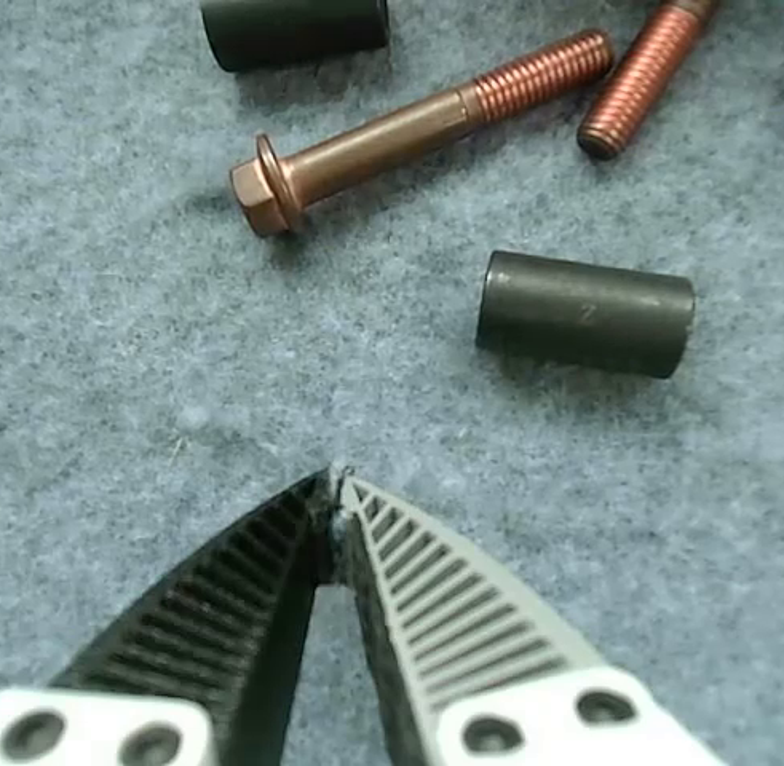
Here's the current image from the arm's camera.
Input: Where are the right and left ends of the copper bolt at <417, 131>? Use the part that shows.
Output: <611, 47> and <241, 206>
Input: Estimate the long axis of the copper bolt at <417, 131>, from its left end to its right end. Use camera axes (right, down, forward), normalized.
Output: [0.92, -0.40, 0.04]
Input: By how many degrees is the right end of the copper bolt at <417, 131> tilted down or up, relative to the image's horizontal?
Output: up by 23 degrees
